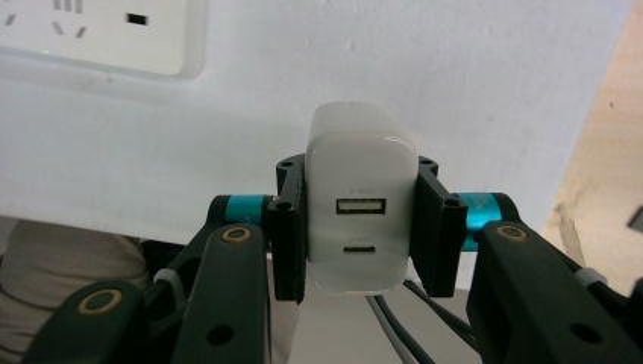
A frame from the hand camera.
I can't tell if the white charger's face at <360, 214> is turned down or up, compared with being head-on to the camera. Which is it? Down.
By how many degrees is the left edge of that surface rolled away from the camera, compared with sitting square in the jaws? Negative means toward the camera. -1
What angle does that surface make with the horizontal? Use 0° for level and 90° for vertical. 3°.
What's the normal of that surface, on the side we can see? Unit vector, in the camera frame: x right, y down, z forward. [0.02, 0.30, -0.95]
